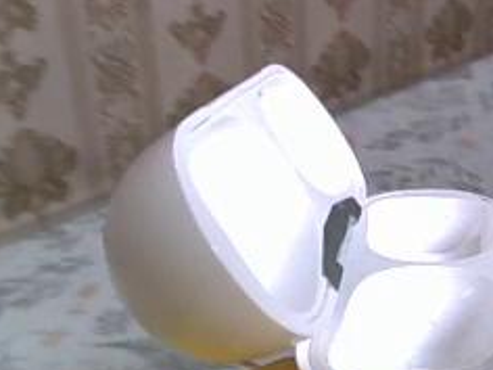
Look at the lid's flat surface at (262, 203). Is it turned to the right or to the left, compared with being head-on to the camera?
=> to the right
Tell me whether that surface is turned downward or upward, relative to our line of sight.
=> upward
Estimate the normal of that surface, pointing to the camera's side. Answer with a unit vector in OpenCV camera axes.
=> x=0.79, y=-0.50, z=-0.34
